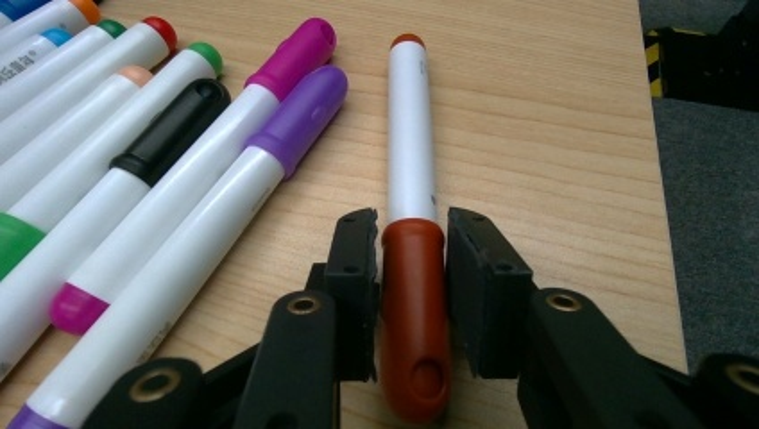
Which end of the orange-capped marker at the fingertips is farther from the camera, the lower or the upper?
Upper.
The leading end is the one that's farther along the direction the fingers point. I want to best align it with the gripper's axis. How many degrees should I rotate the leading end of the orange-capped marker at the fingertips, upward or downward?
Turn it 40 degrees down.
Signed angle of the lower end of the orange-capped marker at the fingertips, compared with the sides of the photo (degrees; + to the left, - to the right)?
-1
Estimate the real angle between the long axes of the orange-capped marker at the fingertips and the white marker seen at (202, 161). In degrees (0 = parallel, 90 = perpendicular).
23 degrees.
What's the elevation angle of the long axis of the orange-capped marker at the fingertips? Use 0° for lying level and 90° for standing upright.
0 degrees.
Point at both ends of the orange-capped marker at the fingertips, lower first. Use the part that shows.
(415, 422) and (407, 34)
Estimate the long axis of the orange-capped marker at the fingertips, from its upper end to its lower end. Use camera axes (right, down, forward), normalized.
(-0.03, 0.85, -0.53)
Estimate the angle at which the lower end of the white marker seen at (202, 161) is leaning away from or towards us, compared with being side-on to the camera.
25 degrees towards.
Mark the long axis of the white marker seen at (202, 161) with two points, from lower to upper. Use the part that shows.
(60, 328) and (325, 20)
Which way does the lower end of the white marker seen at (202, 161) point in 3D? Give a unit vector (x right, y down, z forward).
(-0.41, 0.78, -0.46)
